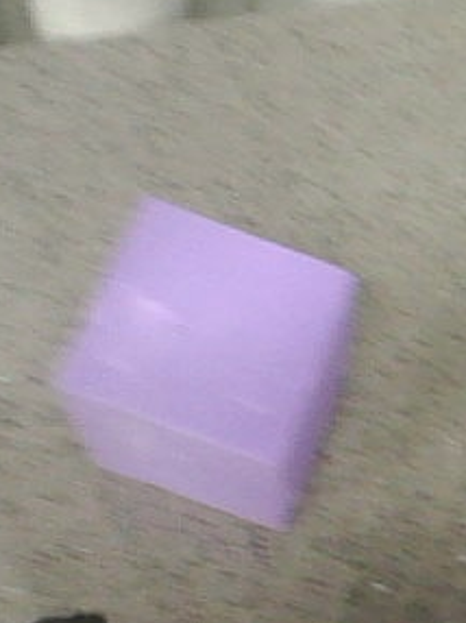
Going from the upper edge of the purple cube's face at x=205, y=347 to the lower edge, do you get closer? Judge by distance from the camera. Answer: Yes.
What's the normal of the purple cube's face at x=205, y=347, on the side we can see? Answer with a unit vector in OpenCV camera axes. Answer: [-0.02, -0.44, -0.90]
